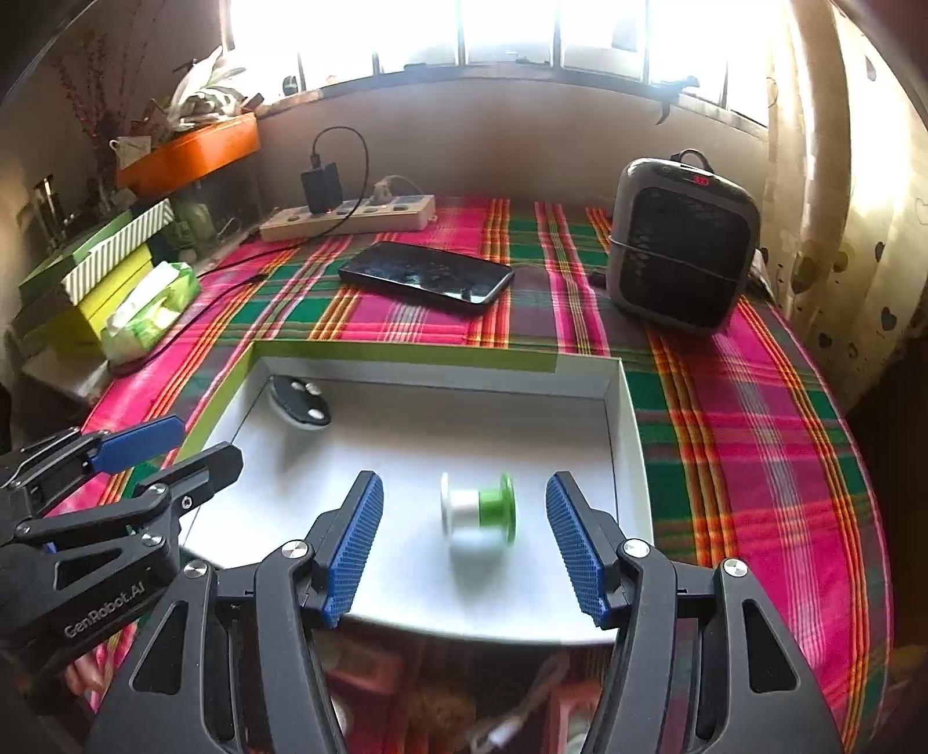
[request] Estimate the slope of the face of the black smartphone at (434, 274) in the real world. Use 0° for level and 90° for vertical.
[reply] 1 degree
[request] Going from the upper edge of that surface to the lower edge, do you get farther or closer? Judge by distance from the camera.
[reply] Closer
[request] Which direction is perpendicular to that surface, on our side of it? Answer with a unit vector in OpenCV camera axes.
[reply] (-0.02, -0.69, -0.72)
